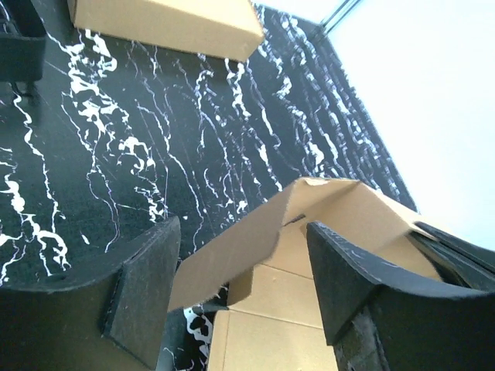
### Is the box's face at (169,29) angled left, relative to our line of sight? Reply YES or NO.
NO

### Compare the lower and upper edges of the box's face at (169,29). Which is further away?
Lower

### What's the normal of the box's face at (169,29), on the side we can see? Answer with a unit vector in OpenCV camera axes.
(0.33, 0.90, -0.29)

